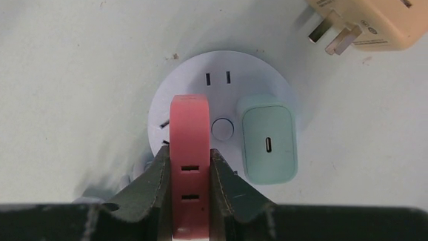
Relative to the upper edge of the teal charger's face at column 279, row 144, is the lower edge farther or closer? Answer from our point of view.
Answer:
farther
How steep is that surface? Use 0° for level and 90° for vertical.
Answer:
1°
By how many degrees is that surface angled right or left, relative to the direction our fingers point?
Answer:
6° left
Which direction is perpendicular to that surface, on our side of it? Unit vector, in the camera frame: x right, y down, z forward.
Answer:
[-0.03, 0.19, -0.98]
